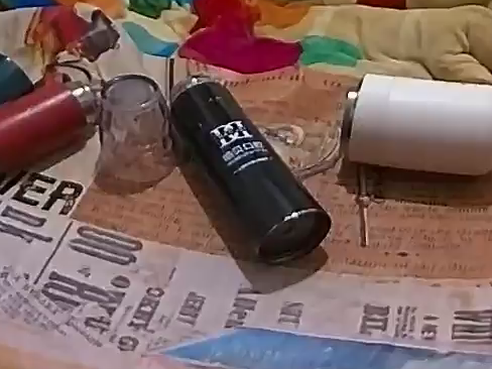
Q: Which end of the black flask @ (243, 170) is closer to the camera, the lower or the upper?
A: The lower end
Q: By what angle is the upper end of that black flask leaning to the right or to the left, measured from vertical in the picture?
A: 38° to the left
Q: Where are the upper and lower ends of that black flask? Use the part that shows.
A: (180, 85) and (308, 252)
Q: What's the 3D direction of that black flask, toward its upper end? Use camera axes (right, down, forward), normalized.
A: [-0.46, -0.65, 0.61]
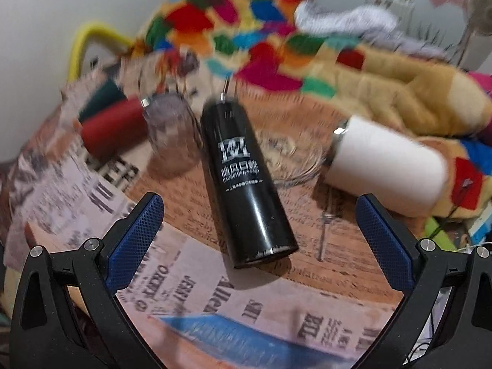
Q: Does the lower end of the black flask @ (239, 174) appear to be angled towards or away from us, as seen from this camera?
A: Towards us
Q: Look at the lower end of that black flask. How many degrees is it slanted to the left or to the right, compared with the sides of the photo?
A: 17° to the right
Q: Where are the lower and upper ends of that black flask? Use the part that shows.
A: (269, 262) and (213, 85)
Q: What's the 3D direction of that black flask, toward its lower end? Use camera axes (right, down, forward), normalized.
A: [0.27, 0.85, -0.46]
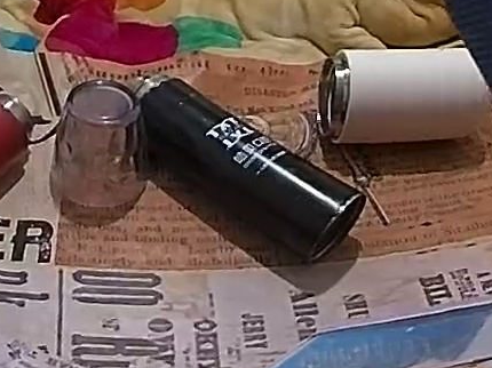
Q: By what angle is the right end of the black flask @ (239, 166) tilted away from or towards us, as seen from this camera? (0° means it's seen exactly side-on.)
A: 24° towards us
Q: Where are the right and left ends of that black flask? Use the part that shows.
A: (345, 238) and (137, 88)
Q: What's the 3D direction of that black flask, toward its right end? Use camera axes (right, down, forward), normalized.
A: [0.73, 0.58, -0.37]
